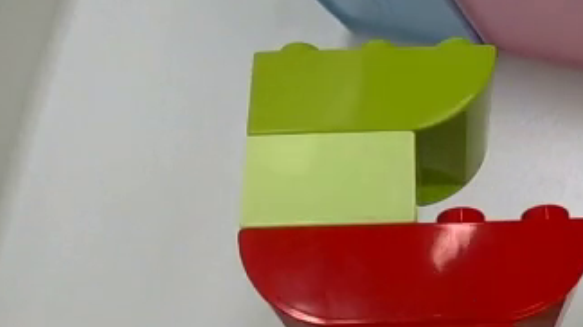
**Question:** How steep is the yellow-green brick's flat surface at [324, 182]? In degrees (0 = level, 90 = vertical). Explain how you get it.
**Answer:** Normal (right, down, forward): [-0.26, -0.45, -0.85]
Up: [-0.52, -0.25, -0.82]
Result: 19°

